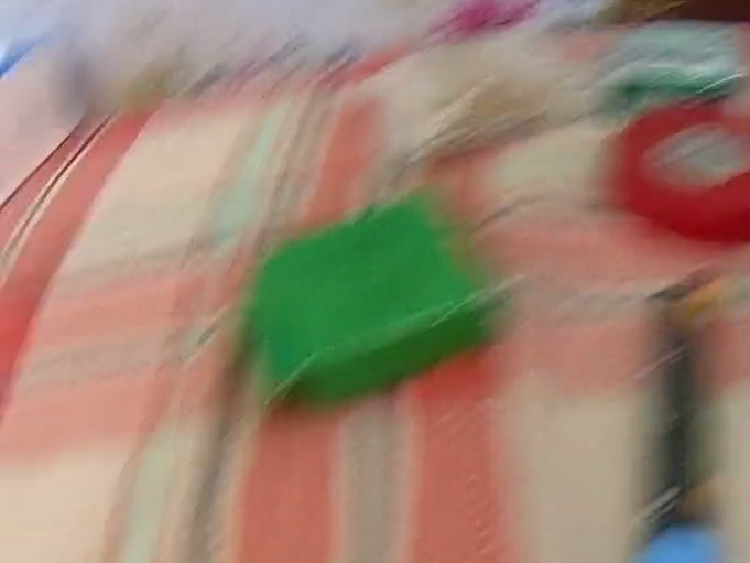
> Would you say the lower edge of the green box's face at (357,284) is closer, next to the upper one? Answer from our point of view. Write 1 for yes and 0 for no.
1
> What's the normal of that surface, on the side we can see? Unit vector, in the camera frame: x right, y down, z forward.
x=-0.22, y=-0.72, z=-0.65
